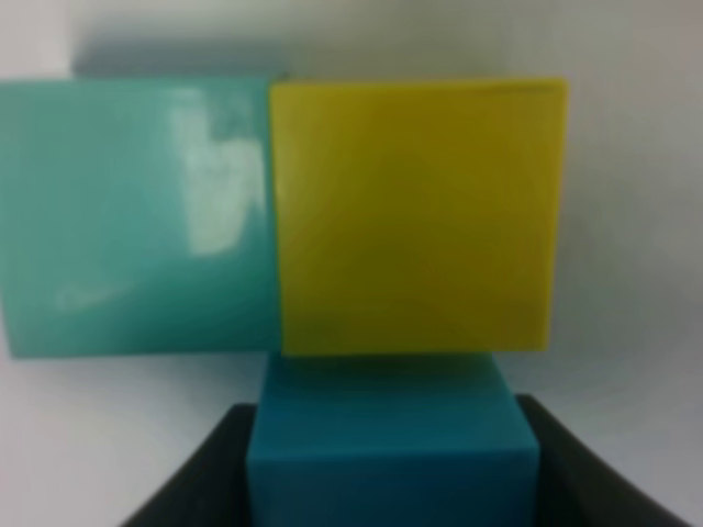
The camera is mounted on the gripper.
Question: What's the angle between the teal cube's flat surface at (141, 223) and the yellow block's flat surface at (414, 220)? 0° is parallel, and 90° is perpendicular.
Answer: 2°.

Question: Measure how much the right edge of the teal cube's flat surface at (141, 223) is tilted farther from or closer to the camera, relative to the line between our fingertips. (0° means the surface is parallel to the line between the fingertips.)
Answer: Farther by 1°.

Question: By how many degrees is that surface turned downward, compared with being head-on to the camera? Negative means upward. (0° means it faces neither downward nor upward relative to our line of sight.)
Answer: 13

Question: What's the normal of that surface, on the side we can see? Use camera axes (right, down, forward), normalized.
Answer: x=0.05, y=0.28, z=-0.96

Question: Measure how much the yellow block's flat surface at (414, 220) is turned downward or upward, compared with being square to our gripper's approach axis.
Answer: Up by 6°.

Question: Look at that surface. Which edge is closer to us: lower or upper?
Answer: Upper.

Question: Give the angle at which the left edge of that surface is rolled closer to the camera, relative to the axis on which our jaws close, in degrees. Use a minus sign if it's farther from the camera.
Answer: -1

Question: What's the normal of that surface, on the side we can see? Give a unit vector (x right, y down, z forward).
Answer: x=0.02, y=0.28, z=-0.96

